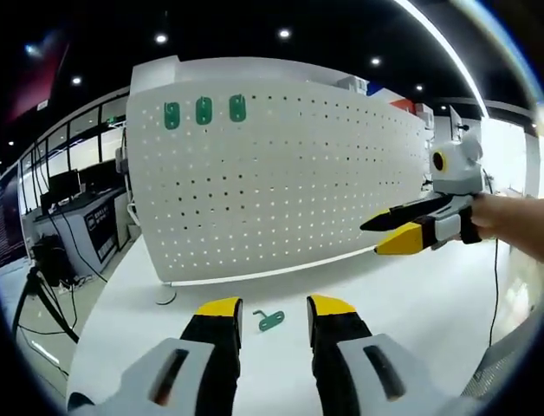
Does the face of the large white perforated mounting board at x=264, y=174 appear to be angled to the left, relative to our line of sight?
No.
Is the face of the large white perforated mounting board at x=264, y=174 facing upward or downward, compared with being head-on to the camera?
Down.
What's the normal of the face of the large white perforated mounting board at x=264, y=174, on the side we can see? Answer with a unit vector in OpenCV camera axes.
x=0.25, y=0.31, z=-0.92
